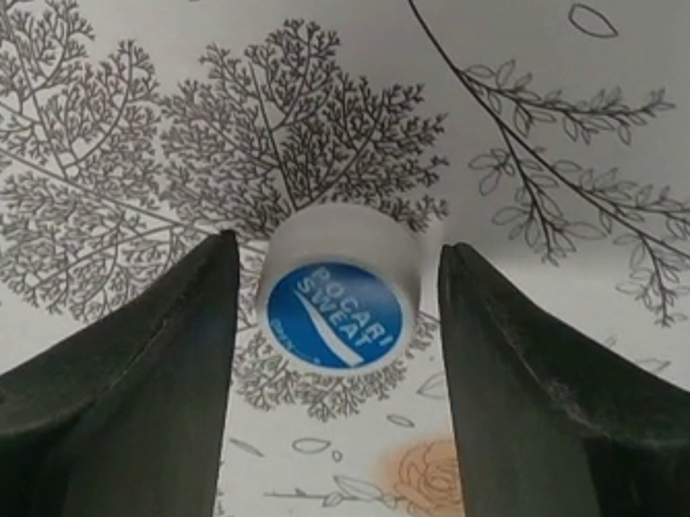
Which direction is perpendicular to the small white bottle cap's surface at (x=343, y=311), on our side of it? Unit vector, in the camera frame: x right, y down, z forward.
(-0.03, 0.60, -0.80)
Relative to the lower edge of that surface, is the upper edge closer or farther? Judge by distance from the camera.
Closer
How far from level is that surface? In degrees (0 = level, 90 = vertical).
5°
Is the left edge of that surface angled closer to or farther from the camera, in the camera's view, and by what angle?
2° farther from the camera
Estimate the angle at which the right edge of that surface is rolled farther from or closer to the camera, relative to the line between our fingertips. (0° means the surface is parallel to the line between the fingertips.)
1° closer to the camera
